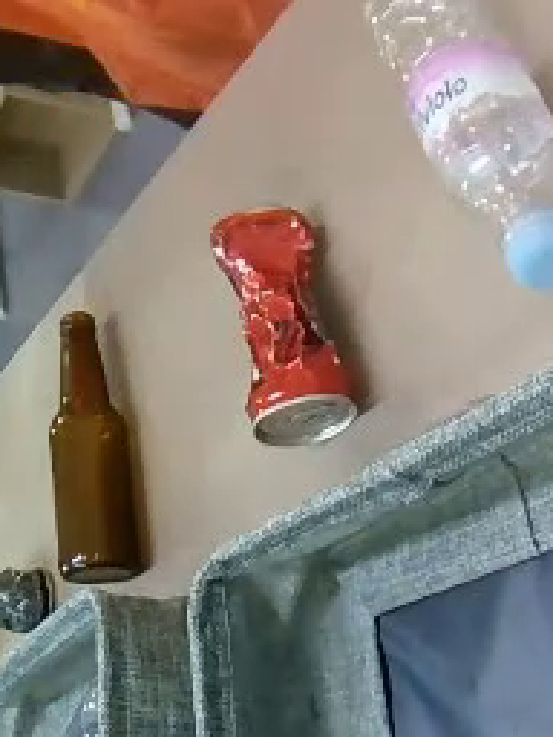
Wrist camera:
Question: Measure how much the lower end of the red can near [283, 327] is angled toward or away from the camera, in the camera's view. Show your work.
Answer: Ends: lower [304, 446]; upper [259, 210]
Axis, upper to lower (right, down, forward): (0.14, 0.85, -0.51)
Result: toward by 33°

